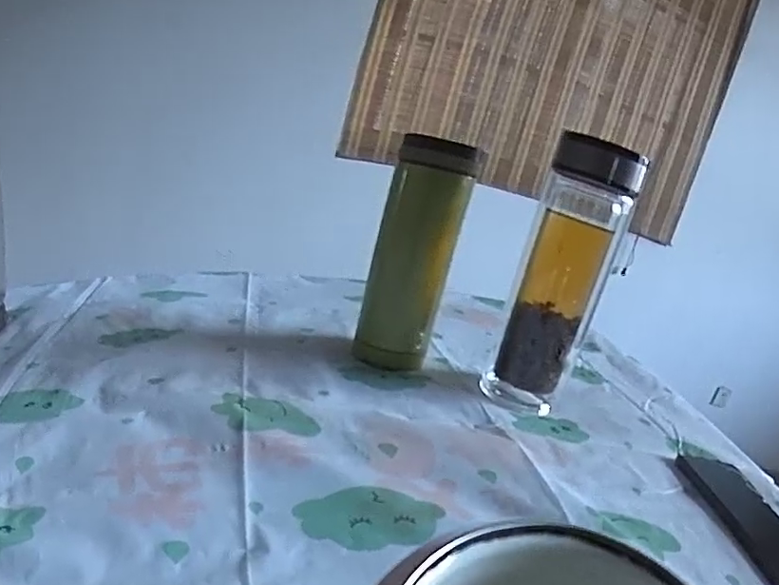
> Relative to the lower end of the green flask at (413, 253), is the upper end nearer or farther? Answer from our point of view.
nearer
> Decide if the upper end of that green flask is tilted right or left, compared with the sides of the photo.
right
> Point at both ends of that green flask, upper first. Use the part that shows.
(445, 139) and (384, 370)
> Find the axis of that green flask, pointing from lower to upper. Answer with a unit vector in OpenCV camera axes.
[0.21, -0.95, -0.21]
